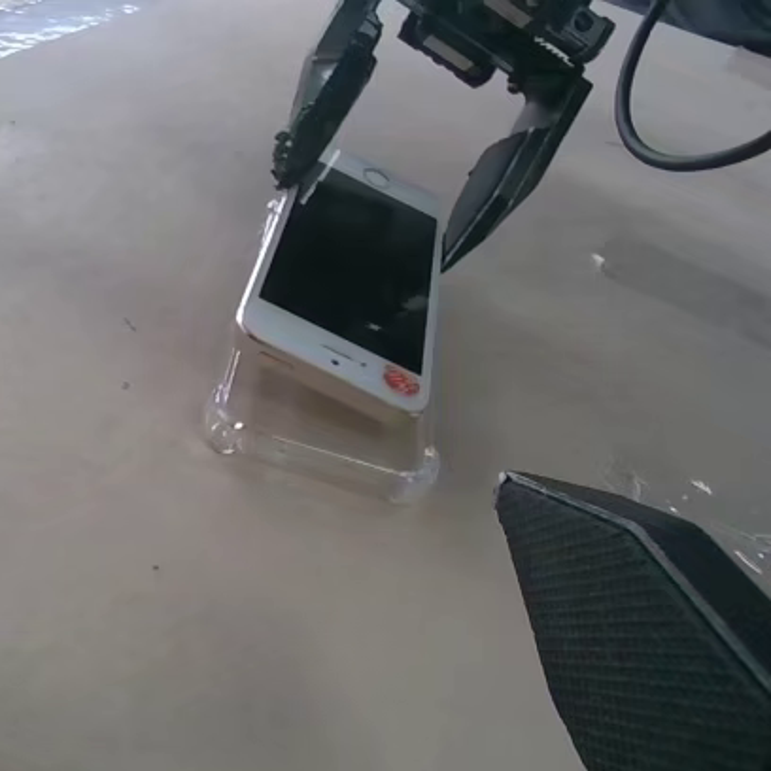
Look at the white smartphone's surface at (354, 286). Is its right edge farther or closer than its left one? Farther.
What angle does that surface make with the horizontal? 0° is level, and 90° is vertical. 6 degrees.
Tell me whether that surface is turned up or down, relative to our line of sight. Up.
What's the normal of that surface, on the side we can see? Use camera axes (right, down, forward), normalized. (0.43, -0.66, -0.62)
